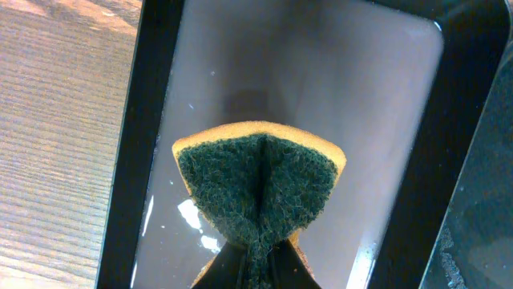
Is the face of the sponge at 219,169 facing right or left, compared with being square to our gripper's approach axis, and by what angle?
3 deg left
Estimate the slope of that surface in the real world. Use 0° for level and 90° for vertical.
17 deg
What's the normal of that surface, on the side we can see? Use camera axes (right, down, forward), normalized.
(-0.05, -0.14, -0.99)
